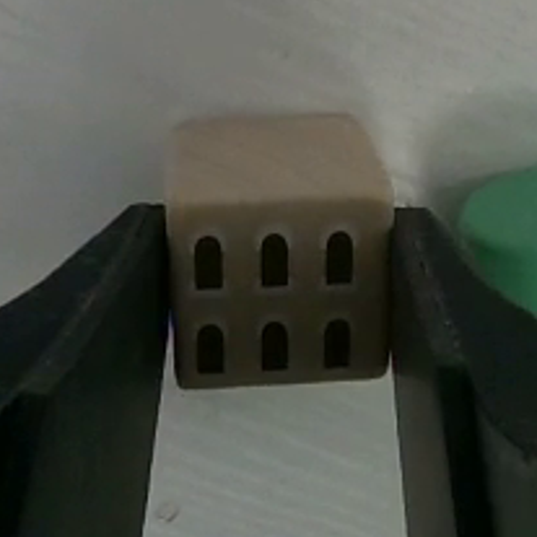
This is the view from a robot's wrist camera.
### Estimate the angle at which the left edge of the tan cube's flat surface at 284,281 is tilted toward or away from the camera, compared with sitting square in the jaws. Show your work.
Normal (right, down, forward): [0.07, 0.44, -0.90]
Line between the fingertips: [1.00, 0.01, -0.04]
Result: 6 deg toward

